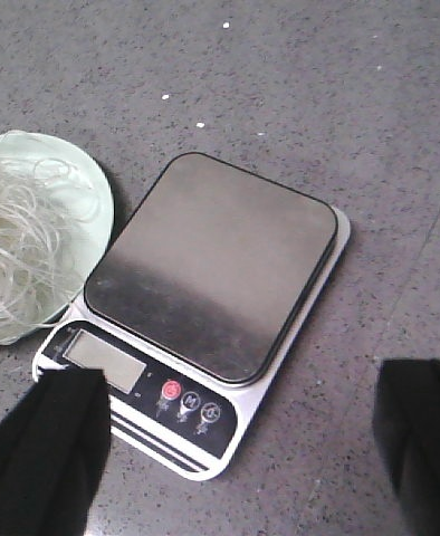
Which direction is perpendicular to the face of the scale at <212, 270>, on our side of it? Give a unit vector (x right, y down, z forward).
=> [-0.12, -0.41, -0.90]
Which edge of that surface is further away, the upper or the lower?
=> The upper edge.
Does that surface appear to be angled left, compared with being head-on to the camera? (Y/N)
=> Y
